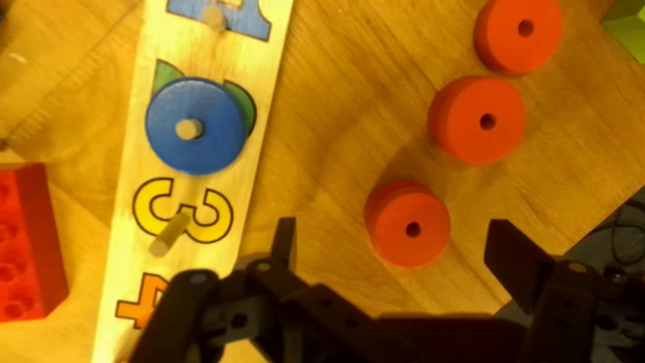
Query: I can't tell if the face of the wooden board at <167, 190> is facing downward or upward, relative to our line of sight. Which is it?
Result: down
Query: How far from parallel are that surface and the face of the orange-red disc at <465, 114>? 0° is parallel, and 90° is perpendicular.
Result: 2 deg
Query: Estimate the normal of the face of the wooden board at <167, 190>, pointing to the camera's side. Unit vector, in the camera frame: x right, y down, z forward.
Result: [0.12, 0.22, -0.97]
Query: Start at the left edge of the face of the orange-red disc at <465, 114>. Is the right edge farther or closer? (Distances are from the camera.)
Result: farther
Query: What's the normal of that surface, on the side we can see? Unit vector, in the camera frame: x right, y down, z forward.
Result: [0.09, 0.22, -0.97]
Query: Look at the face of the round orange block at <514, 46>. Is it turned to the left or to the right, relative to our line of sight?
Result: right
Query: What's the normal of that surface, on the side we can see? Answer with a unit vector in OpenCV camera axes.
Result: [0.09, 0.22, -0.97]
